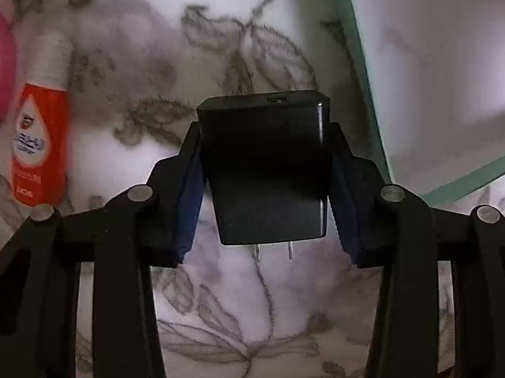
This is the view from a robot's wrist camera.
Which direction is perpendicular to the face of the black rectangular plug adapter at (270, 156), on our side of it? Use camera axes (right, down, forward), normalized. x=0.00, y=0.27, z=-0.96
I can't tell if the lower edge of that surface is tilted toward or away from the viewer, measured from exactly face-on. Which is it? away
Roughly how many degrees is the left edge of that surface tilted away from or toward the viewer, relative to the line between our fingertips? toward by 1 degree
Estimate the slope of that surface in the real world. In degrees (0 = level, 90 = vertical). 4 degrees
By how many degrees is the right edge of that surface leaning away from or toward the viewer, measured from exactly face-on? away by 3 degrees
